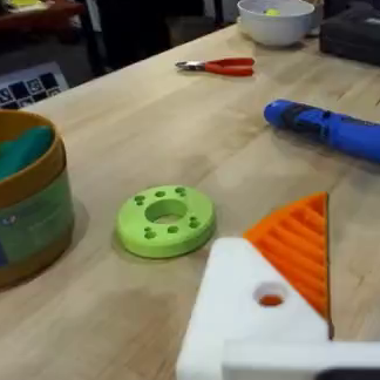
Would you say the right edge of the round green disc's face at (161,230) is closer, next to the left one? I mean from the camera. Yes.
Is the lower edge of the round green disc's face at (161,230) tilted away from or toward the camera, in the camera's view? Toward the camera.
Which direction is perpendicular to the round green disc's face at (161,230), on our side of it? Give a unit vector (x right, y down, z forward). x=-0.09, y=-0.80, z=-0.59
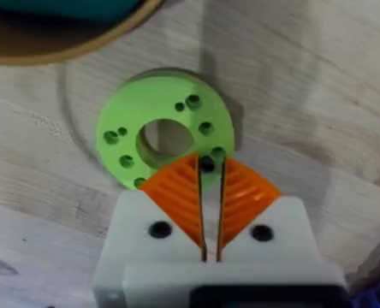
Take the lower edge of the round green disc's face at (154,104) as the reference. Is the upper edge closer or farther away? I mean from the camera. Closer.
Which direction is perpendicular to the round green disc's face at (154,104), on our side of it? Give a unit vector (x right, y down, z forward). x=-0.05, y=0.46, z=-0.89
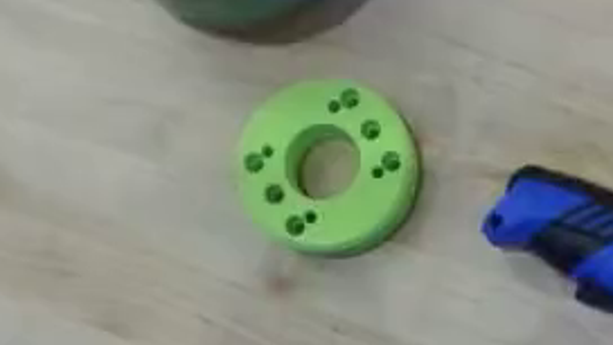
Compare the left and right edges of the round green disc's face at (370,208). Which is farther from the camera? The left edge.
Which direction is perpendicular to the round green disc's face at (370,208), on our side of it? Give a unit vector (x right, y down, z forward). x=-0.31, y=-0.28, z=-0.91
